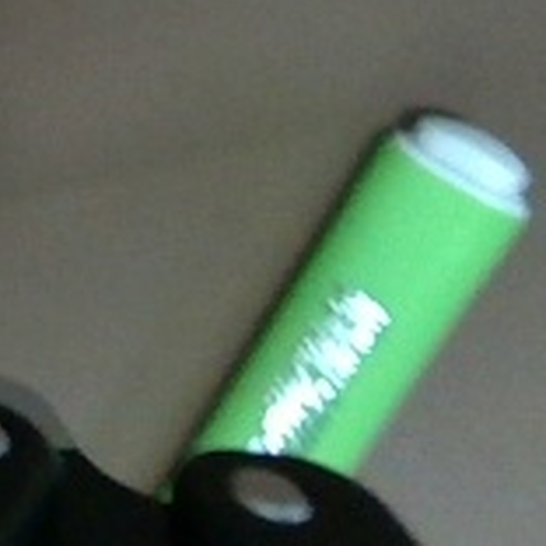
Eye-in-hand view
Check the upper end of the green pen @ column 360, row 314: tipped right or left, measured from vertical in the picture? right
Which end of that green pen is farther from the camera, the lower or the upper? the lower end
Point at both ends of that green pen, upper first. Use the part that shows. column 488, row 134 and column 234, row 493
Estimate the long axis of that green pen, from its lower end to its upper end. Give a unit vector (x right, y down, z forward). (0.53, -0.79, -0.29)
